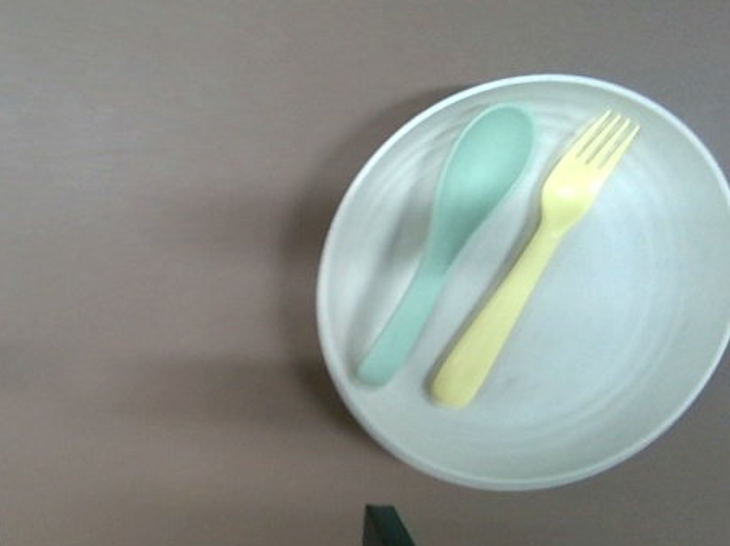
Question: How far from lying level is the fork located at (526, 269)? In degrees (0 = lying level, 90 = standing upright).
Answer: 1 degree

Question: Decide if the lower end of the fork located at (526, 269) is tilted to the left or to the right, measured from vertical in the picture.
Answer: left

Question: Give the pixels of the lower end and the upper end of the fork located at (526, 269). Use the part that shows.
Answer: (445, 406) and (617, 113)

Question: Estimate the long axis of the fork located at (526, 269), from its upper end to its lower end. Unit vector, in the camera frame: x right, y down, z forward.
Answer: (-0.46, 0.89, 0.03)

